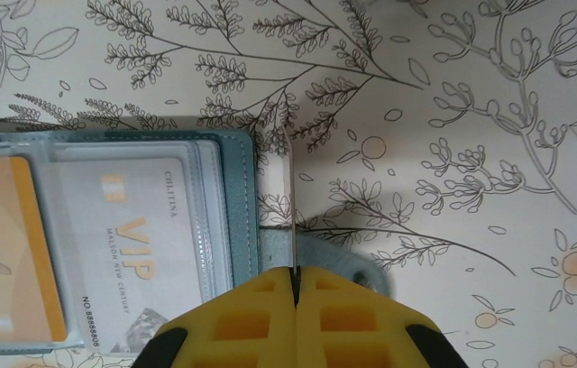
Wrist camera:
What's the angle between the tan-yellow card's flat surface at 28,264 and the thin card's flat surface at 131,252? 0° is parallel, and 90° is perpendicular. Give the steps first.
Normal (right, down, forward): (-0.06, 0.35, -0.93)
Other normal: (-0.05, 0.34, -0.94)
Result: 1 deg.
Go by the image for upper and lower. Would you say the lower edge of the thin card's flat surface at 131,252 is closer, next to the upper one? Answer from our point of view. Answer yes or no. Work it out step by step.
Normal (right, down, forward): (-0.05, 0.34, -0.94)
Result: No.
